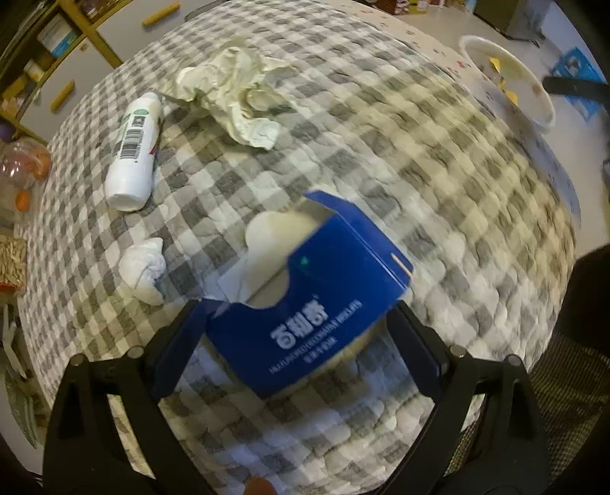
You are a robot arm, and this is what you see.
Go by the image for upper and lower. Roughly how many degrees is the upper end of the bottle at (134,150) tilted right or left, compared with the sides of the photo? Right by 12 degrees
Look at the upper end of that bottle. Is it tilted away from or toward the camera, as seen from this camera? Away from the camera
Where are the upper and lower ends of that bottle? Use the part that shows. (150,91) and (125,211)
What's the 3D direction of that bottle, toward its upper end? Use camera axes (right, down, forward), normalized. x=-0.14, y=-0.98, z=0.16
